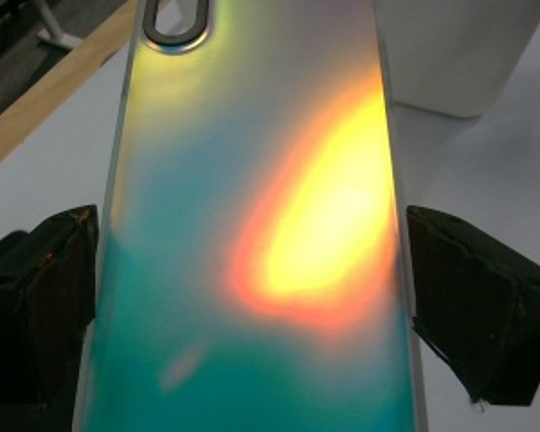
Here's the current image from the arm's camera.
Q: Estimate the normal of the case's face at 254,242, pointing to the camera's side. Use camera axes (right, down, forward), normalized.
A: (0.10, -0.29, -0.95)
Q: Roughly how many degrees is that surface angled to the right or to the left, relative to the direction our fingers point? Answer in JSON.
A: {"direction": "left", "degrees": 3}
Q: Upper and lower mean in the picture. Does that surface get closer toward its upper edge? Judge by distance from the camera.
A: no
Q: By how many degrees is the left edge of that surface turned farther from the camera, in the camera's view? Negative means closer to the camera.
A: -4
